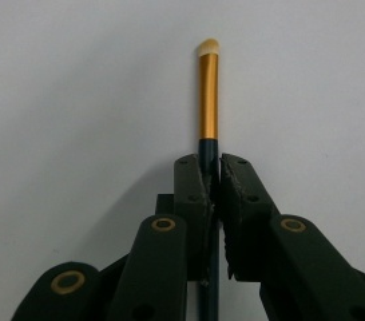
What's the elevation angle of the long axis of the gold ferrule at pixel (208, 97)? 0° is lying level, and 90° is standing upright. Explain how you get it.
Ends: upper (209, 54); lower (207, 138)
Axis, lower to upper (right, down, forward): x=0.03, y=-0.99, z=0.10
Up: x=0.02, y=-0.18, z=-0.98
Result: 5 deg.
